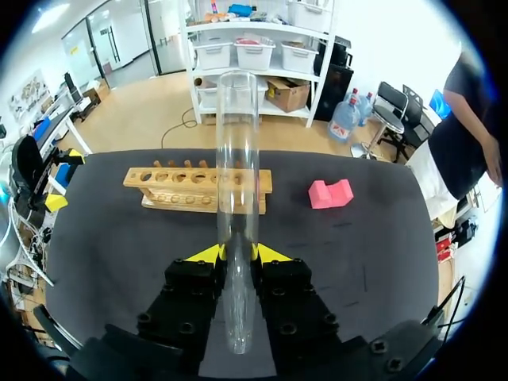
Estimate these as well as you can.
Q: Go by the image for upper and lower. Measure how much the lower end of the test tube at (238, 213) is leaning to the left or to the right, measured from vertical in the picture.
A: 1 degree right.
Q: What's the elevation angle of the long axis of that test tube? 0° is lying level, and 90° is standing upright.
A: 29 degrees.
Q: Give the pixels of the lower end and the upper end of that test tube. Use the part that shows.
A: (241, 353) and (238, 70)
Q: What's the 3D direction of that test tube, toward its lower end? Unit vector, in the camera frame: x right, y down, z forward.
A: x=0.01, y=1.00, z=-0.02
